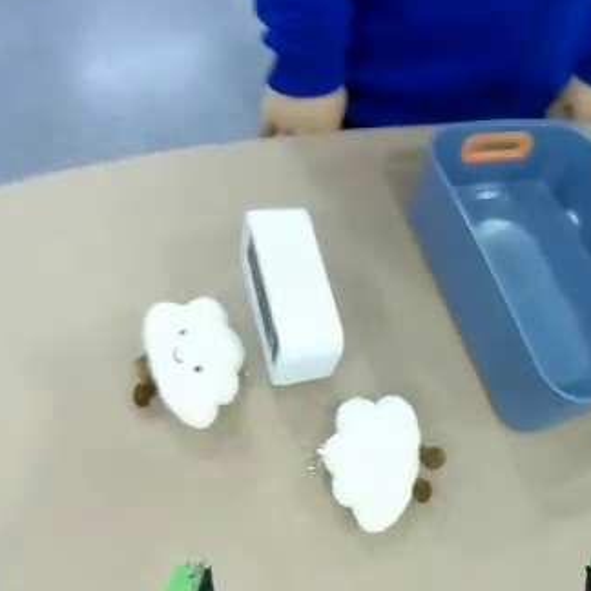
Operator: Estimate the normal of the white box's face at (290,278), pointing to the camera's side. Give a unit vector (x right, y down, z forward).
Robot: x=0.16, y=-0.51, z=-0.84
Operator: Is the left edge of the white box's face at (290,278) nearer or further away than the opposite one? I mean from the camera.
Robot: nearer
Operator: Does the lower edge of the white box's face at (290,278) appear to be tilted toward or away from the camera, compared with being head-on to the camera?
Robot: toward the camera
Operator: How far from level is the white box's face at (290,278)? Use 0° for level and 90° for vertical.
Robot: 0°
